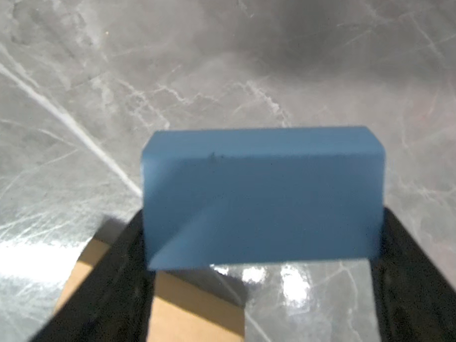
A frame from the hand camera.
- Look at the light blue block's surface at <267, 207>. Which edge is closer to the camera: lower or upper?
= The upper edge.
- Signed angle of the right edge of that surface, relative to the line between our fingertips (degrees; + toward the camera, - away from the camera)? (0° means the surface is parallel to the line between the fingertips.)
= -3
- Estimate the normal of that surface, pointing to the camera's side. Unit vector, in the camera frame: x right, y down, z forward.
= [0.00, 0.46, -0.89]
